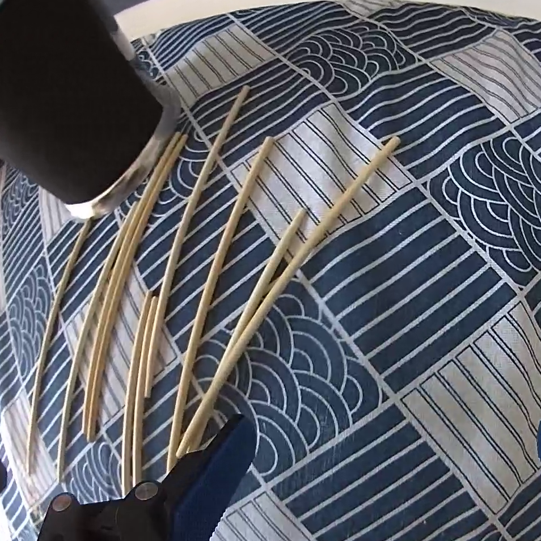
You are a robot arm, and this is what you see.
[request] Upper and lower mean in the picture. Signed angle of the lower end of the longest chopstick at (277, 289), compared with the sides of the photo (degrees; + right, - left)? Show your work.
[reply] Ends: lower (177, 455); upper (397, 136)
Result: -35
